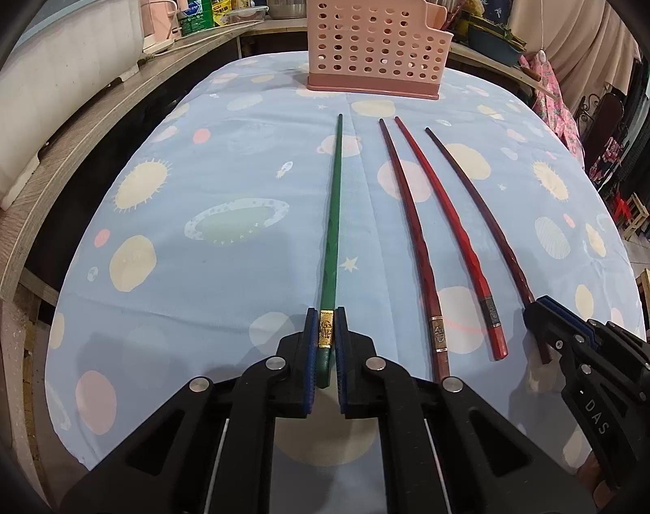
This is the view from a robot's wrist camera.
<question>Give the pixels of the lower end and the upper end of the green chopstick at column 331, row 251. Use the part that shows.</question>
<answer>column 321, row 388 and column 340, row 114</answer>
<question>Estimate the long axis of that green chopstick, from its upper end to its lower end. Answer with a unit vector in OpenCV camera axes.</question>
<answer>x=-0.07, y=0.87, z=-0.50</answer>
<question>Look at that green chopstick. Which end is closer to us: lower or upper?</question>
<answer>lower</answer>
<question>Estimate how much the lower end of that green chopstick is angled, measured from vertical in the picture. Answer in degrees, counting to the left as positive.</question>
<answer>4</answer>
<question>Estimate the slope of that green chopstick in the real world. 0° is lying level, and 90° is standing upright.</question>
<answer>0 degrees</answer>
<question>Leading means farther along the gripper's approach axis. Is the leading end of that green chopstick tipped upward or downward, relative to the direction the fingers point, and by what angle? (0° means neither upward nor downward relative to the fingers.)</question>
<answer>43 degrees up</answer>
